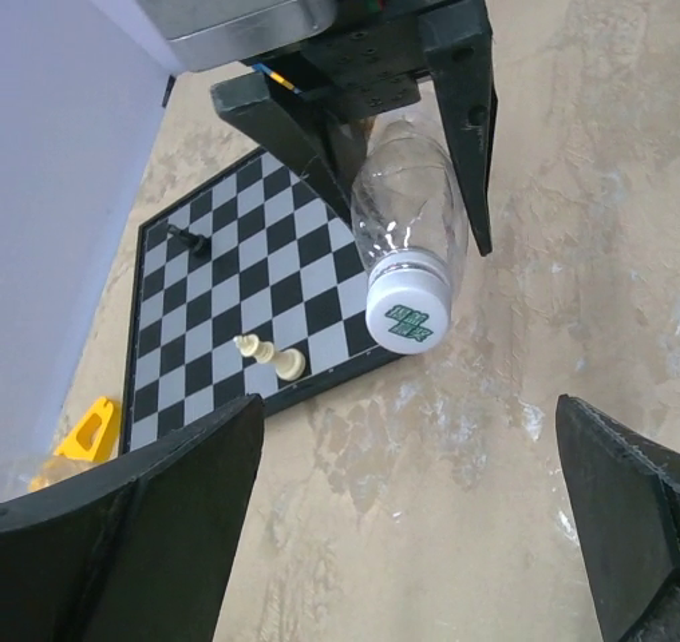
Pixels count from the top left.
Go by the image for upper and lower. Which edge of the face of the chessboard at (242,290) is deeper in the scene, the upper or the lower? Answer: Upper
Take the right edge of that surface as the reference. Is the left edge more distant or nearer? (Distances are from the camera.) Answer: More distant
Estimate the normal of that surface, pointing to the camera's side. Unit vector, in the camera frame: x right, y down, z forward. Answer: (-0.59, -0.37, -0.72)
